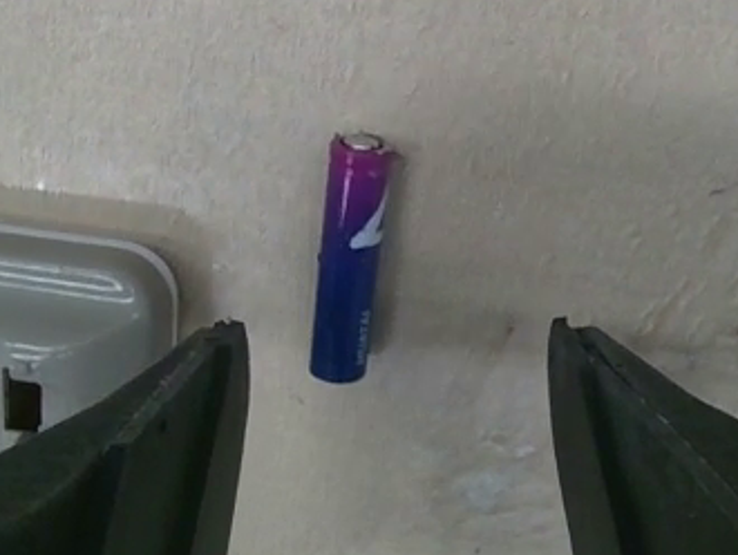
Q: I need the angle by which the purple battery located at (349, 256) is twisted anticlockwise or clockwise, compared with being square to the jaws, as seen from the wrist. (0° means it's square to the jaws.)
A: 8 deg clockwise
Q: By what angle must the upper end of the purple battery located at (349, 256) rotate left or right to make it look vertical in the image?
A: turn it 6 deg left
